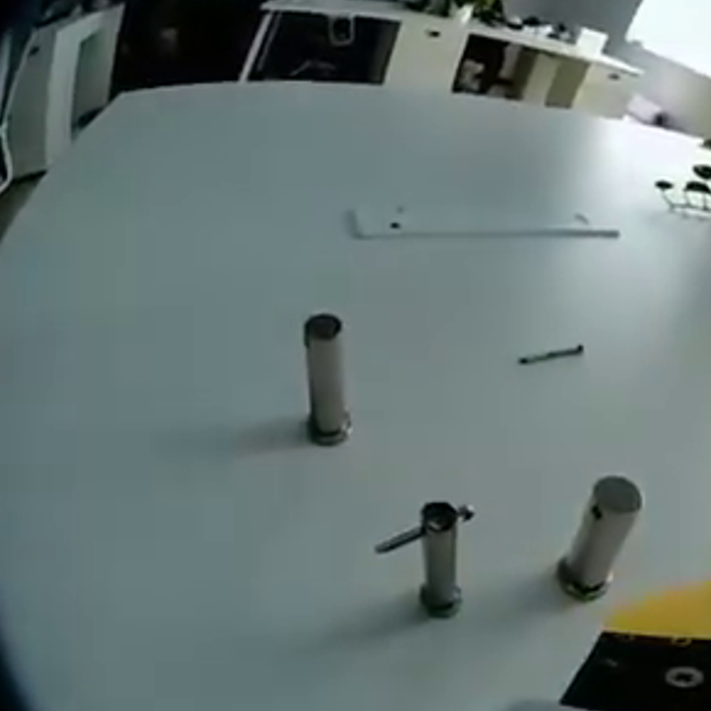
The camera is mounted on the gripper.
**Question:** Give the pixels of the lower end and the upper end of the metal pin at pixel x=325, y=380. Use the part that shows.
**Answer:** x=330, y=445 and x=324, y=314

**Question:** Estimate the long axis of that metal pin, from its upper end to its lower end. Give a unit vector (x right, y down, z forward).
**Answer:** [-0.02, 0.78, 0.63]

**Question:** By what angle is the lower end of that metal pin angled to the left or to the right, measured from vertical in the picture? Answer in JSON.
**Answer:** {"direction": "right", "degrees": 3}

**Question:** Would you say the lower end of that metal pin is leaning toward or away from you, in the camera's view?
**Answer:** Away

